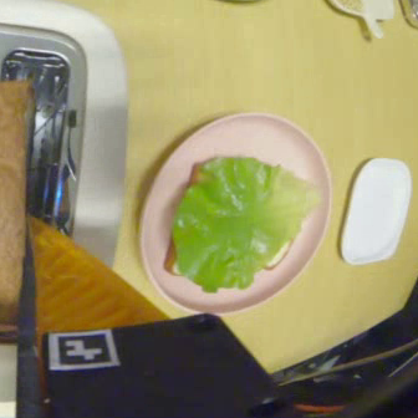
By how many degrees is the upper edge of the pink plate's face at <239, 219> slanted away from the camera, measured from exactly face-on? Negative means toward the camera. -4
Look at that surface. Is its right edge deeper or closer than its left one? Deeper
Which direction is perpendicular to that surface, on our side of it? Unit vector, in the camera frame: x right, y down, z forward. (0.53, 0.03, -0.85)
